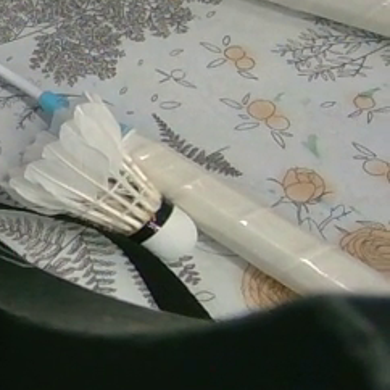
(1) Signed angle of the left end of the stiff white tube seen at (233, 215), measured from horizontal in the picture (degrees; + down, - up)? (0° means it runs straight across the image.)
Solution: -34
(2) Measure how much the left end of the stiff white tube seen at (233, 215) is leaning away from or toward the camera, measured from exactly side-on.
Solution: 4° away
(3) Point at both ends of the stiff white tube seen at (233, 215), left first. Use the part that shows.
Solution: (123, 140) and (372, 308)
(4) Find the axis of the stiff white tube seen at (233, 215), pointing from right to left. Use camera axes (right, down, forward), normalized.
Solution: (-0.78, -0.62, 0.10)
